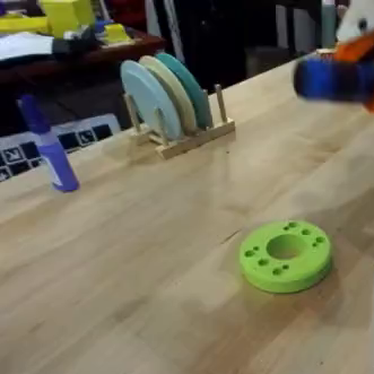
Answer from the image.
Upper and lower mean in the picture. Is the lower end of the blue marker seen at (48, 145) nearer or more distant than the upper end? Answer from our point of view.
More distant.

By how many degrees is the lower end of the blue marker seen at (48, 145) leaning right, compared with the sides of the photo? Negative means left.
27

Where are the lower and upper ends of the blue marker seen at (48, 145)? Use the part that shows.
(71, 191) and (23, 95)

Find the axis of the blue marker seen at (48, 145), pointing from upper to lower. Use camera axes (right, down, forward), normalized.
(0.25, 0.86, 0.44)

